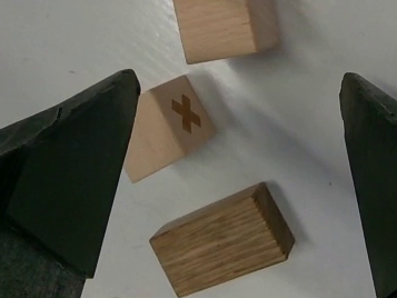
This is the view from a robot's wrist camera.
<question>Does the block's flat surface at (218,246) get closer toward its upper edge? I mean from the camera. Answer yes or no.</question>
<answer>yes</answer>
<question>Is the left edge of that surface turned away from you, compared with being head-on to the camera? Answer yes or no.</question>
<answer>yes</answer>
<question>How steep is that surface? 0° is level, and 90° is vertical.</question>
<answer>0 deg</answer>
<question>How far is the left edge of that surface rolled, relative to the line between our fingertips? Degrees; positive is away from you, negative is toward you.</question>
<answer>18</answer>
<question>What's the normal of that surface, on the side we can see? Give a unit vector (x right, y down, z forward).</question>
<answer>x=-0.43, y=0.33, z=-0.84</answer>
